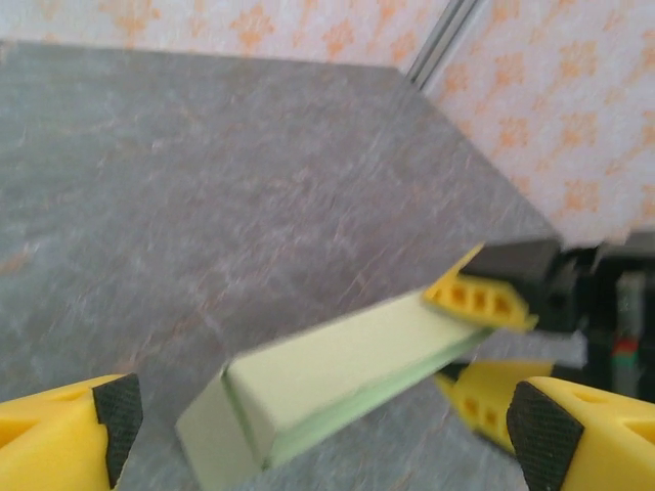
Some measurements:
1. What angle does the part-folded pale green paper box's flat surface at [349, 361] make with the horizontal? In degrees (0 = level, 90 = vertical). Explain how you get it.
Normal (right, down, forward): [0.22, -0.85, -0.47]
Up: [0.39, -0.60, -0.69]
Result: 22°.
